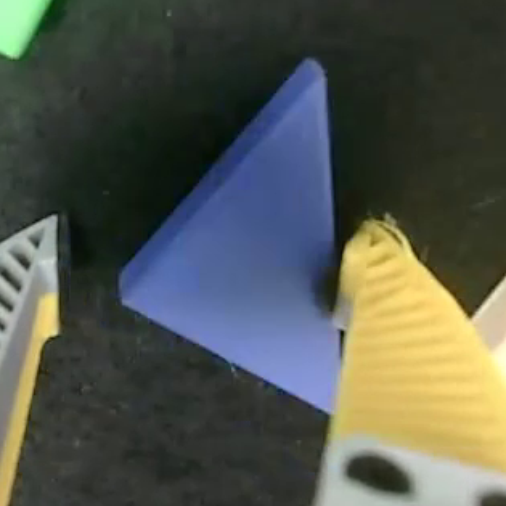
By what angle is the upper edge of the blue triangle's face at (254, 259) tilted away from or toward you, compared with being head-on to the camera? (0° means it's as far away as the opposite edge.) Toward me by 36°.
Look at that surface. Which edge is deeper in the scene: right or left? The right edge.
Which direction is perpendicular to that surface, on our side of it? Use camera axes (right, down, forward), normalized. (0.21, 0.57, -0.79)
